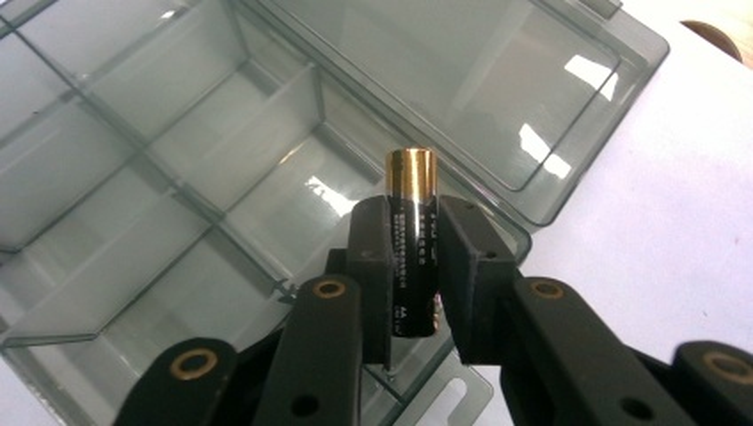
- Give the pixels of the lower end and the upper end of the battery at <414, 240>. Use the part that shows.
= <416, 336> and <411, 148>
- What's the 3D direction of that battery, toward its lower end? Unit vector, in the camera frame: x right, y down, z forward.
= x=0.01, y=0.99, z=-0.12
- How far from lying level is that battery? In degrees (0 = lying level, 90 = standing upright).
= 8 deg
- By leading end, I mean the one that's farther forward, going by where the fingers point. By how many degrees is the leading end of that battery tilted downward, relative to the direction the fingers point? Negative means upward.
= -65
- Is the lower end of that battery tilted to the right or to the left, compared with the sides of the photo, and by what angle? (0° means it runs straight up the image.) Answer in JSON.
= {"direction": "right", "degrees": 2}
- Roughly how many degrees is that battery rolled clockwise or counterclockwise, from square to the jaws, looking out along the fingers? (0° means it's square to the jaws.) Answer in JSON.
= {"direction": "CCW", "degrees": 1}
